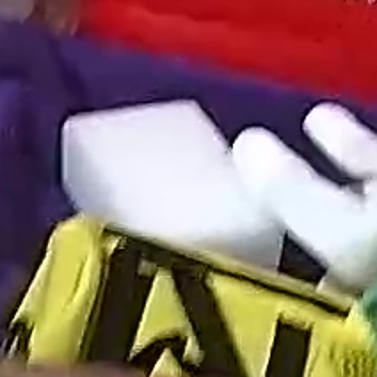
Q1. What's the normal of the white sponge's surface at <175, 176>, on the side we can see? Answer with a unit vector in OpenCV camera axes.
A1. [0.08, -0.81, -0.58]

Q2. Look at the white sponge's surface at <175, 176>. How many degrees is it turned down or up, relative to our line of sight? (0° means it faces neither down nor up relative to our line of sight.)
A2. 55° up

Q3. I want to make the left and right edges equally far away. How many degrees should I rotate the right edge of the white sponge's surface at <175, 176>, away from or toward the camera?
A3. turn it 7° toward the camera

